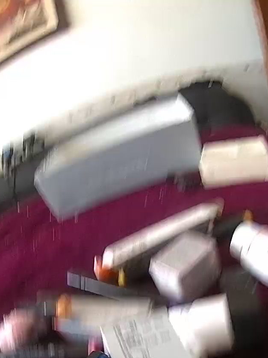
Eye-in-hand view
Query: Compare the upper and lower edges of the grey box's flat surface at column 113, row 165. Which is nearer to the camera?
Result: the upper edge
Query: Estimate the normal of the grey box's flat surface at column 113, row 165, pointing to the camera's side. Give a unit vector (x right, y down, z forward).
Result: (-0.01, 0.45, -0.89)
